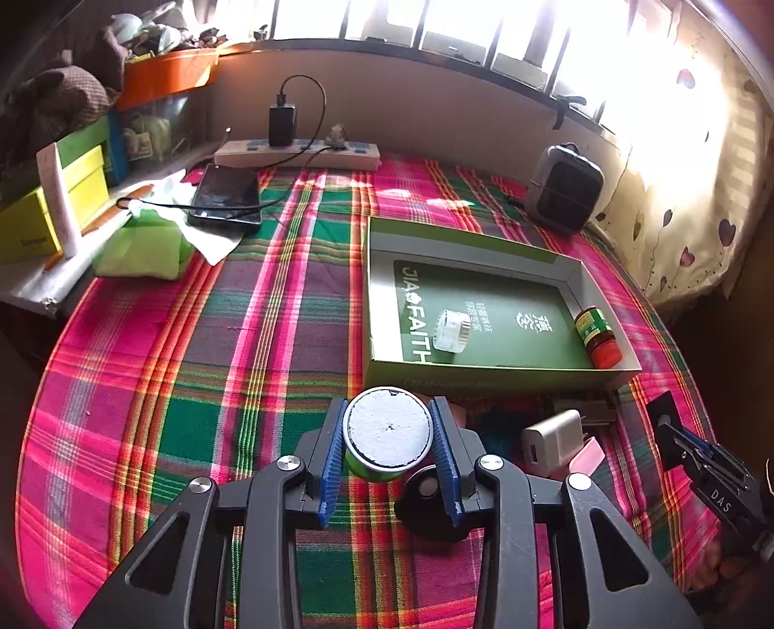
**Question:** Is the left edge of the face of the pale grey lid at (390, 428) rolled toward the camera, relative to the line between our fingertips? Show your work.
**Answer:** Normal (right, down, forward): x=0.18, y=-0.64, z=-0.75
Line between the fingertips: x=1.00, y=0.01, z=0.02
Result: yes

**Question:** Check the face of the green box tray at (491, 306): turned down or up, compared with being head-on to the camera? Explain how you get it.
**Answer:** Normal (right, down, forward): x=0.19, y=-0.66, z=-0.73
Result: up

